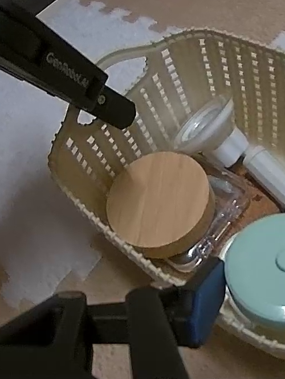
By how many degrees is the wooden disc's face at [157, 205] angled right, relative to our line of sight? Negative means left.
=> -21
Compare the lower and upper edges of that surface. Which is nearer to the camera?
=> lower
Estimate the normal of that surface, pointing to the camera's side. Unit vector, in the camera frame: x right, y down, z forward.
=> x=-0.34, y=-0.52, z=-0.78
